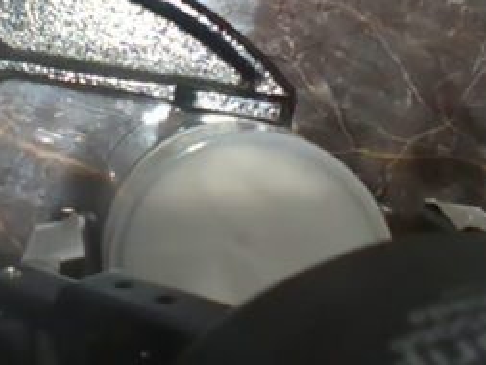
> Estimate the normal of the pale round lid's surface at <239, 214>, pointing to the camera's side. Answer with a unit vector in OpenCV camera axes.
[0.21, 0.31, -0.93]
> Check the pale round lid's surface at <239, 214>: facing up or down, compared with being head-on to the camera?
Down.
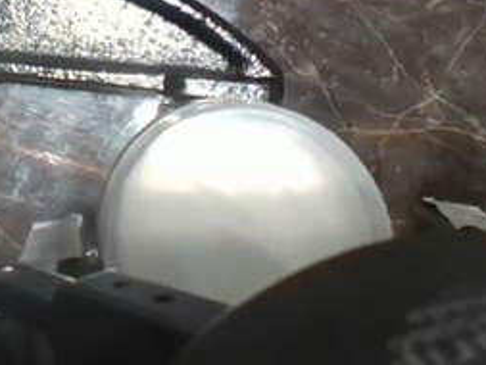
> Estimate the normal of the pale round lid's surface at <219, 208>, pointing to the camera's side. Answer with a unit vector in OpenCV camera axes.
[0.16, 0.05, -0.99]
